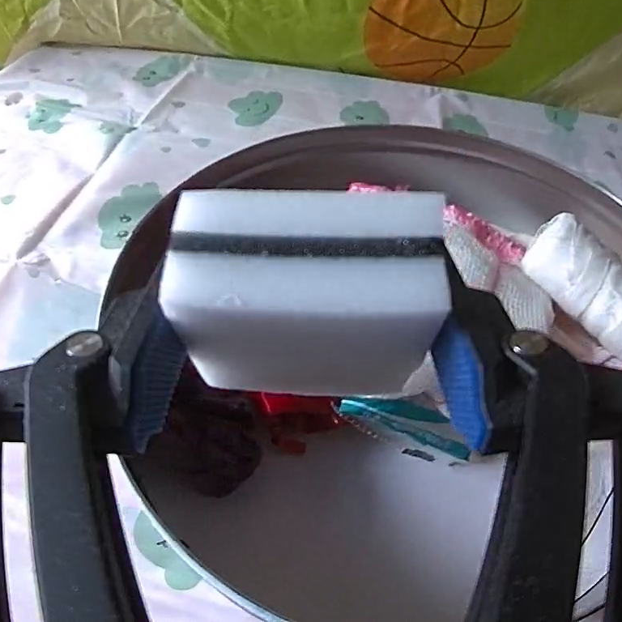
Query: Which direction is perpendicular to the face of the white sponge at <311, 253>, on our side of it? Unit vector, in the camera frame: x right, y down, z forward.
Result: (0.00, -0.38, -0.92)
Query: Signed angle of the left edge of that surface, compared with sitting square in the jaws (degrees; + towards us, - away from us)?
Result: -1
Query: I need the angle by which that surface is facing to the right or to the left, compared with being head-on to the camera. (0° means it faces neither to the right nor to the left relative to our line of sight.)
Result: 0 deg
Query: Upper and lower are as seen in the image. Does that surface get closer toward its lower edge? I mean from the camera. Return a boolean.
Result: True
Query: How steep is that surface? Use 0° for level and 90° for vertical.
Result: 17 deg
